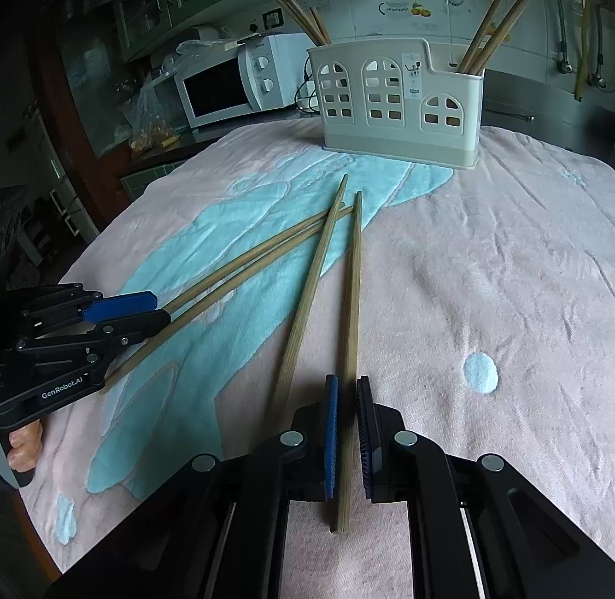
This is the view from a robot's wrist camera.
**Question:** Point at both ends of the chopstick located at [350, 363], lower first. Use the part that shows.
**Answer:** [340, 533] and [358, 190]

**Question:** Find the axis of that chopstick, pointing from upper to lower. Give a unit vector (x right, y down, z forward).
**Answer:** [-0.14, 0.77, -0.62]

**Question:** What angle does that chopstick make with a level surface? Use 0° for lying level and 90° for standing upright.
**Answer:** 0°

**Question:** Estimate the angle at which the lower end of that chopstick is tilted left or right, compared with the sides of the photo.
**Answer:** left by 3°

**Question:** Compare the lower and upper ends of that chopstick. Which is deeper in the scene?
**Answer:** the upper end

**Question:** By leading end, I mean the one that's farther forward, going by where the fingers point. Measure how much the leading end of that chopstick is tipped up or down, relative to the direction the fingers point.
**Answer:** up by 38°

